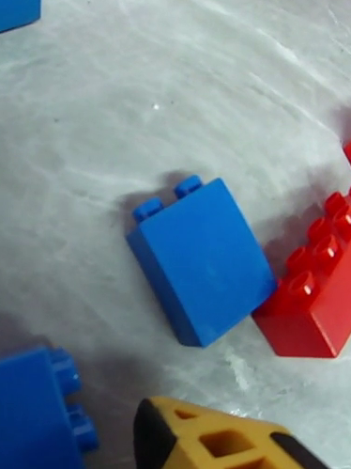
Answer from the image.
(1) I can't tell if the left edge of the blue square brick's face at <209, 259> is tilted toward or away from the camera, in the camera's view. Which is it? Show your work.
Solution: Normal (right, down, forward): (0.35, -0.20, -0.91)
Result: toward the camera
